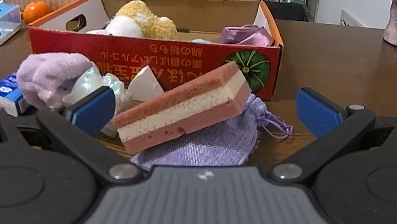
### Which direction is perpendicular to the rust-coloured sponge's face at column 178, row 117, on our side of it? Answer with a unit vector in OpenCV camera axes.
x=-0.24, y=0.32, z=-0.92

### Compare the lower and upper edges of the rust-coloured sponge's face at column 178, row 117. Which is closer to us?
the upper edge

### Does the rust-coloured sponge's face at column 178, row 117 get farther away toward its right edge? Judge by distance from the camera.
no

